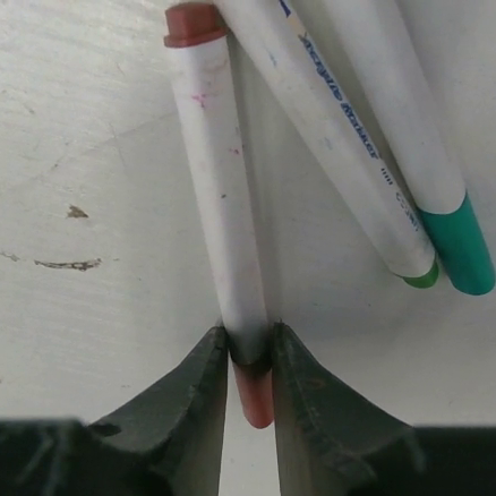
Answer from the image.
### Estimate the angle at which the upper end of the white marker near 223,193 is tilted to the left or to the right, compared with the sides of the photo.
11° left.

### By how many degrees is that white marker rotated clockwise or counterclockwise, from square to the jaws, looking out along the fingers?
8° CCW.

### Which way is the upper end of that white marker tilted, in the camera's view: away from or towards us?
Towards.

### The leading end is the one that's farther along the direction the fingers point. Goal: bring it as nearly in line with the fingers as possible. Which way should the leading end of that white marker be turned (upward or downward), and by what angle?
Turn it 73° down.

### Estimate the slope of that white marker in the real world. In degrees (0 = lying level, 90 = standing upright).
0°.

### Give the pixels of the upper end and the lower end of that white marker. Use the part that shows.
187,2 and 255,363

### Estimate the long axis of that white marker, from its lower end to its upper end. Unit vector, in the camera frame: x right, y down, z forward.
x=-0.15, y=-0.86, z=-0.49

